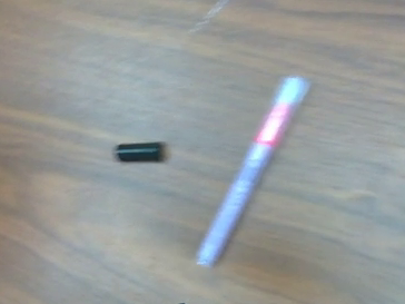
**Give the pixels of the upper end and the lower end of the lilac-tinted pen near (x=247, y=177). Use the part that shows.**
(x=298, y=76) and (x=202, y=265)

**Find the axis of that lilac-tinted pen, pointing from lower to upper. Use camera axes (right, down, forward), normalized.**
[0.40, -0.91, 0.07]

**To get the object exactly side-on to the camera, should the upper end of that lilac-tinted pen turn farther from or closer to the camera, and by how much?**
turn it 3 degrees closer to the camera

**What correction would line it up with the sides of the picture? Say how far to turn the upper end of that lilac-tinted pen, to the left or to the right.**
turn it 27 degrees to the left

